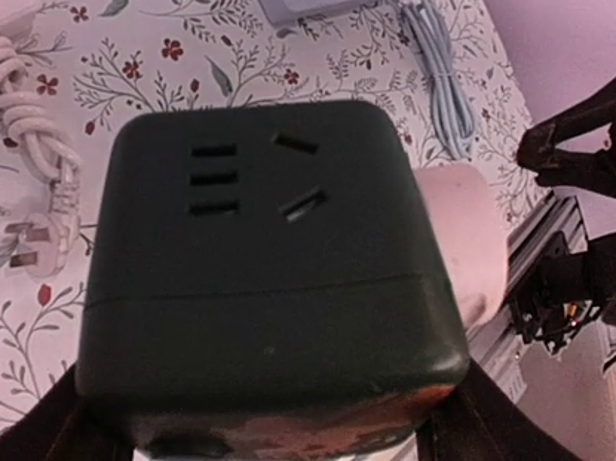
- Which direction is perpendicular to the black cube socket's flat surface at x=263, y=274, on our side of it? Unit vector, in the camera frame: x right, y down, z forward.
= (0.04, -0.55, -0.84)
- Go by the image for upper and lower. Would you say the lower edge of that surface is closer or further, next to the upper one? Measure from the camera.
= Closer
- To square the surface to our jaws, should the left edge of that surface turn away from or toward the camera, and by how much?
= Turn it 1° toward the camera
